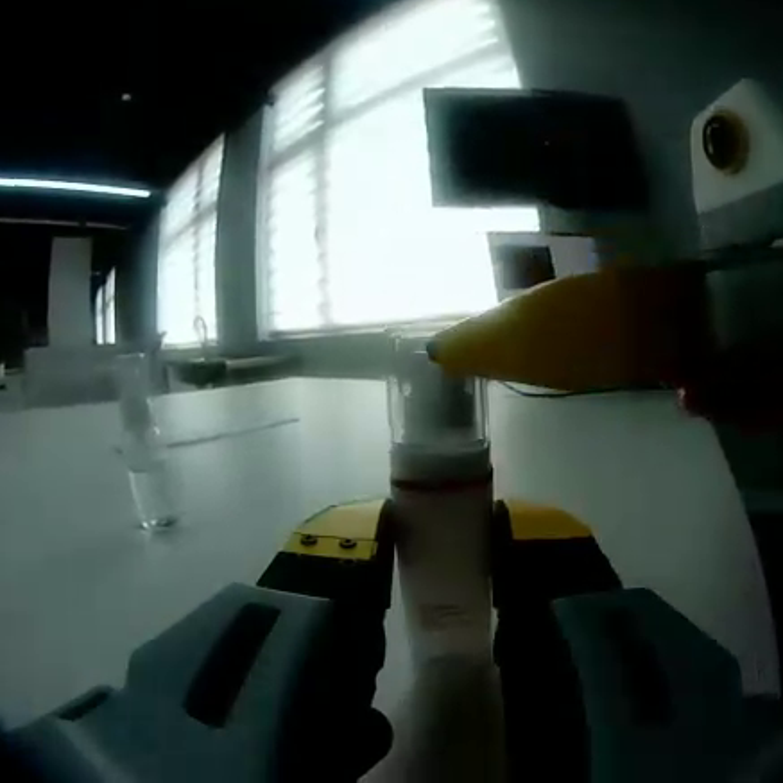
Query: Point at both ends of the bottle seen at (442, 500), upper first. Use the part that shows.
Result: (433, 331) and (449, 664)
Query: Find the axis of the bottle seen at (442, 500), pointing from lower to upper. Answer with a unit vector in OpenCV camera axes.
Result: x=-0.05, y=-1.00, z=-0.01
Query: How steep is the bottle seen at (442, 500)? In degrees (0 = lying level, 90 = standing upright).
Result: 82°.
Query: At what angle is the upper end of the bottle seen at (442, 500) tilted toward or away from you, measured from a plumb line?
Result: 8° away.
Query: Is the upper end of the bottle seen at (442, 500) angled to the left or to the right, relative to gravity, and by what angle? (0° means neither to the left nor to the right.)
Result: 1° right.
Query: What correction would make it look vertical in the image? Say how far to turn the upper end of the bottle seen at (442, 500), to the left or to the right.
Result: Turn it 3° right.
